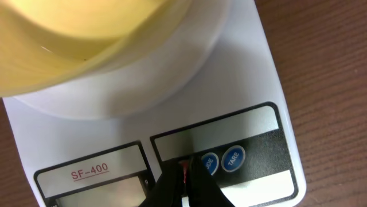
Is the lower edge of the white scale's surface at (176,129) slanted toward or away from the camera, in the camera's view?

away from the camera

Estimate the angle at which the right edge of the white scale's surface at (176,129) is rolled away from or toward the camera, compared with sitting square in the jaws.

3 degrees toward the camera

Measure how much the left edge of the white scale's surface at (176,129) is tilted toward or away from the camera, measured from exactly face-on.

6 degrees away from the camera

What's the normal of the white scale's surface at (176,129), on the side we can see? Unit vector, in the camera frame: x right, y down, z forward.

x=-0.07, y=0.09, z=-0.99

